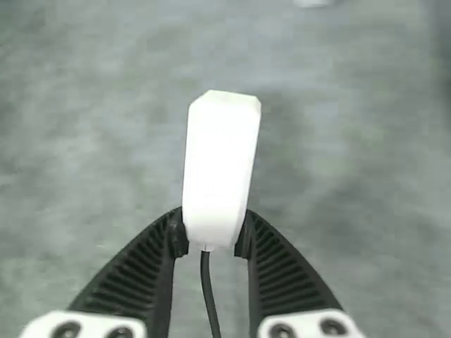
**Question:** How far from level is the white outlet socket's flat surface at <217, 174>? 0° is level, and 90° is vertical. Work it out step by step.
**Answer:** Normal (right, down, forward): x=-0.04, y=0.31, z=-0.95
Up: x=0.07, y=0.18, z=-0.98
Result: 10 degrees

